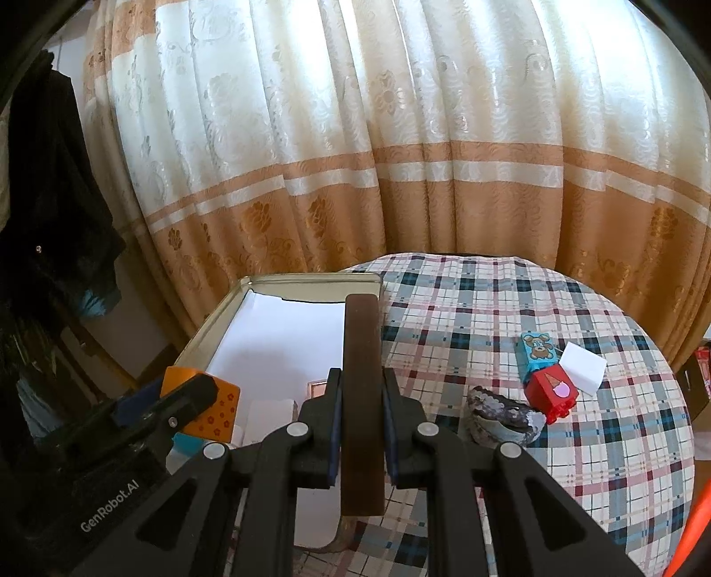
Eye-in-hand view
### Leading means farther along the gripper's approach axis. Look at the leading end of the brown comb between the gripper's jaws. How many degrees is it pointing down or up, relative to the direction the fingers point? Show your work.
Ends: upper (362, 294); lower (362, 519)
Axis, lower to upper (right, down, forward): [0.01, -0.79, 0.61]
Fingers: [0.01, -0.19, 0.98]
Result: 41 degrees up

